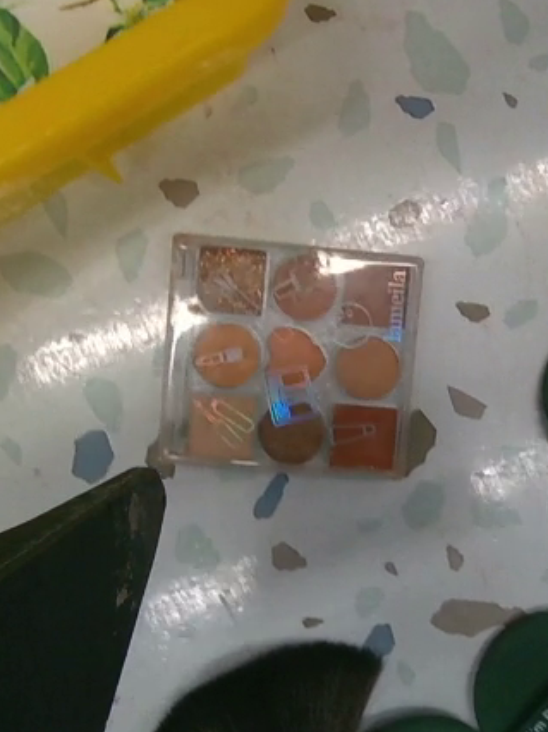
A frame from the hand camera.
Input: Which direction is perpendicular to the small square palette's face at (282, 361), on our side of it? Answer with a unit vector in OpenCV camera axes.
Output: x=-0.13, y=-0.02, z=-0.99
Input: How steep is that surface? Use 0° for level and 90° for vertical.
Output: 5 degrees
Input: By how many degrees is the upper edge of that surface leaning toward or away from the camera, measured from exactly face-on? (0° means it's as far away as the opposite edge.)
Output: 2 degrees away
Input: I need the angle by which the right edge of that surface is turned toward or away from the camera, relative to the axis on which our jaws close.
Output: 2 degrees away
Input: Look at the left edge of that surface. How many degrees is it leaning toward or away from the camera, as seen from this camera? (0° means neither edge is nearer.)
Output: 7 degrees away
